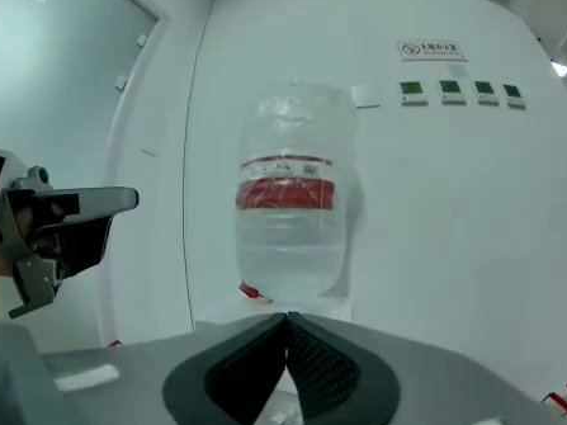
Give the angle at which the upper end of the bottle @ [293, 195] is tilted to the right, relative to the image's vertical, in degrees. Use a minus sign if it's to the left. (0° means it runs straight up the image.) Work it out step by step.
Ends: upper [299, 83]; lower [286, 304]
Result: 3

